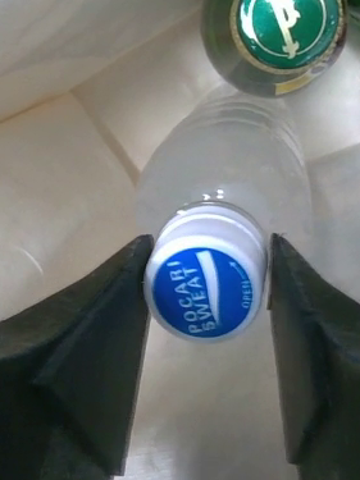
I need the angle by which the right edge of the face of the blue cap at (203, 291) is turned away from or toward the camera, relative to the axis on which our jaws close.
toward by 2°
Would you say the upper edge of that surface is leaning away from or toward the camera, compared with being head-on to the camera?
toward
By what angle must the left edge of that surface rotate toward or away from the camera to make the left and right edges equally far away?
turn it toward the camera by 6°
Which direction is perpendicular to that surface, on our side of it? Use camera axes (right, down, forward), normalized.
x=-0.13, y=0.35, z=-0.93
